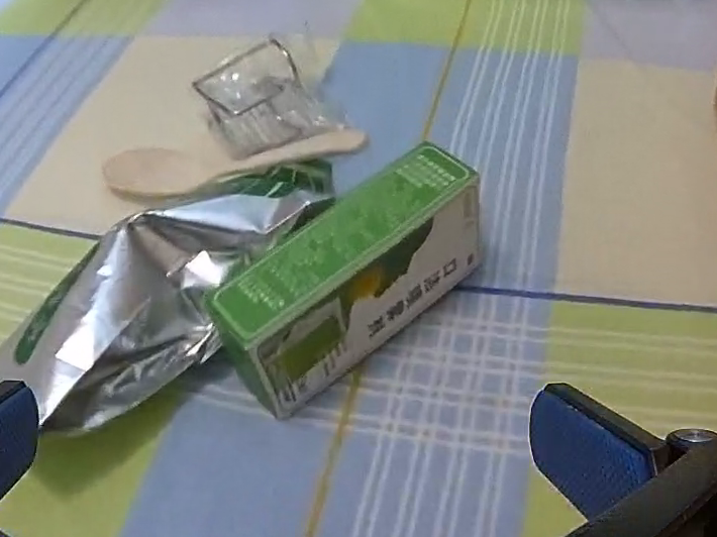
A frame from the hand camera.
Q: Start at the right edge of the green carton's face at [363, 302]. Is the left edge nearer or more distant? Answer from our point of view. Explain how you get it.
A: Normal (right, down, forward): (0.63, 0.51, -0.59)
Result: nearer
